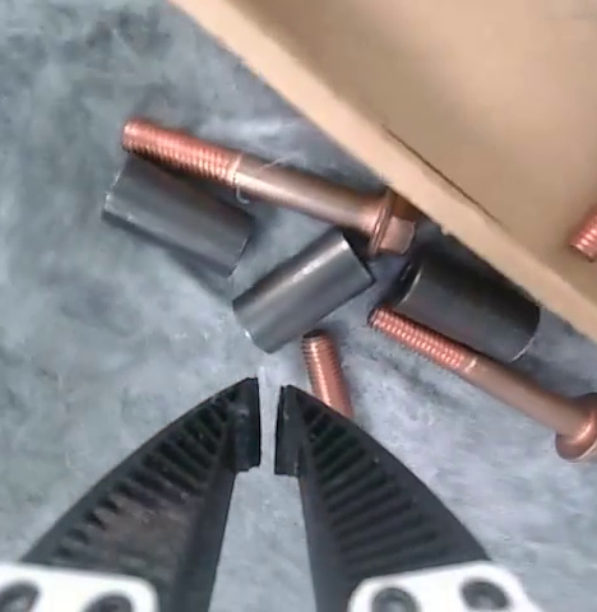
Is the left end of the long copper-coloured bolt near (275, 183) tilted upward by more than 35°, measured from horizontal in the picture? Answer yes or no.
No.
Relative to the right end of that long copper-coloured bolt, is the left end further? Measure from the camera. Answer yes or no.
Yes.
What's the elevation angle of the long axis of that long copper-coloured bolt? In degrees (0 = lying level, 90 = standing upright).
7°.
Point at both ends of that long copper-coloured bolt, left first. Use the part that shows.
(123, 130) and (415, 231)
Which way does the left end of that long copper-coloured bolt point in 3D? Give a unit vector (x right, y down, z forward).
(-0.94, -0.33, 0.07)
